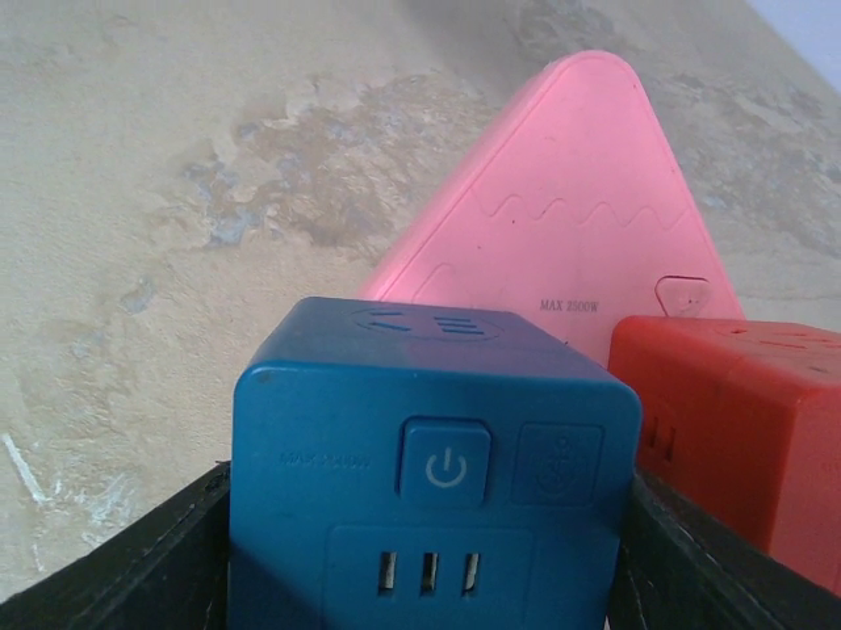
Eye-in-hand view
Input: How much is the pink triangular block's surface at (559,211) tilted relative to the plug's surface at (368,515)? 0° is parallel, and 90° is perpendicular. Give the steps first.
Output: Normal (right, down, forward): (0.12, 0.16, -0.98)
Other normal: (0.10, 0.15, -0.98)
Result: 2°
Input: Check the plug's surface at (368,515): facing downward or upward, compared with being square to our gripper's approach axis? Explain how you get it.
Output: Normal (right, down, forward): (0.10, 0.15, -0.98)
Fingers: (0.01, -0.44, 0.90)
Result: Up
